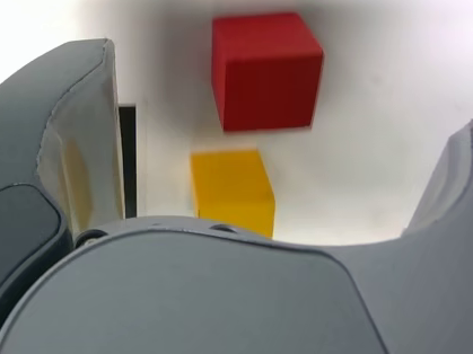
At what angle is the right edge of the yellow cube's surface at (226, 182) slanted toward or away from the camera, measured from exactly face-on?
away by 3°
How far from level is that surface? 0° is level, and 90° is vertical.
81°
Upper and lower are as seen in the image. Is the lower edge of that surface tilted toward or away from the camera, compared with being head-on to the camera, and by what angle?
toward by 35°
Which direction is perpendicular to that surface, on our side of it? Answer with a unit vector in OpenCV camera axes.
[0.06, -0.58, -0.81]
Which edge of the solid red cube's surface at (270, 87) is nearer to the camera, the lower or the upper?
upper
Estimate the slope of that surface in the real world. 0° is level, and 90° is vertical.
1°
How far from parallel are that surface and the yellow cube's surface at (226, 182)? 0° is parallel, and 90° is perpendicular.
80°
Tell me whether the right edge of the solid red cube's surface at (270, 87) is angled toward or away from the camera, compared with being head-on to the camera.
away
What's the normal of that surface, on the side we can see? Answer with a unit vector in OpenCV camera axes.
[0.17, 0.70, -0.69]
